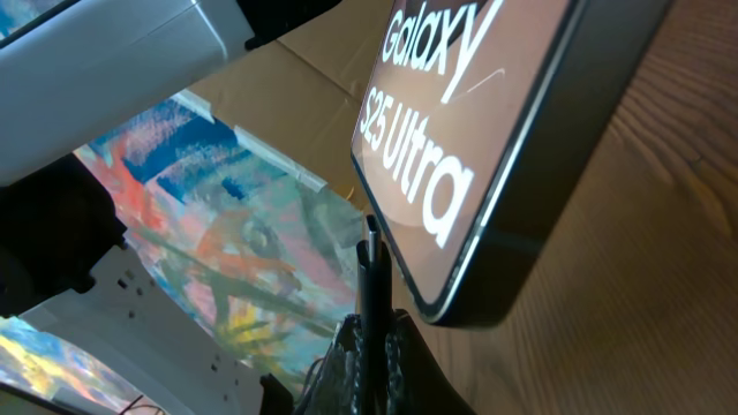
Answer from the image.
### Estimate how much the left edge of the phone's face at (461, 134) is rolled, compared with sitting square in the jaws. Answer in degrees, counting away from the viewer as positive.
70

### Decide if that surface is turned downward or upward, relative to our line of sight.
upward

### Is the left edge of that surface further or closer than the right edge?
further

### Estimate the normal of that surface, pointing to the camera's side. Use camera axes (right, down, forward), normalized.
[-0.94, -0.24, -0.26]

